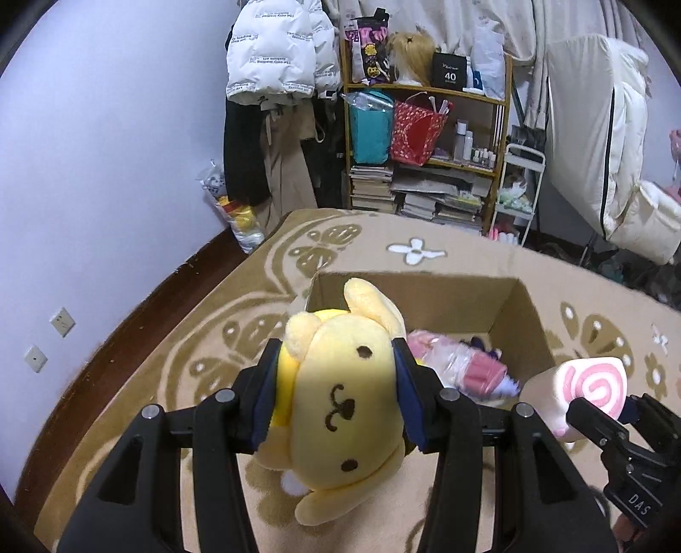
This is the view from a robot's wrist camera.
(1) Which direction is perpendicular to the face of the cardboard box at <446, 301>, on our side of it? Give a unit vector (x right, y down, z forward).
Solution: (-0.09, 0.67, -0.74)
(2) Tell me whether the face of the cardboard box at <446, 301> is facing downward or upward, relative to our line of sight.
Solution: Downward.
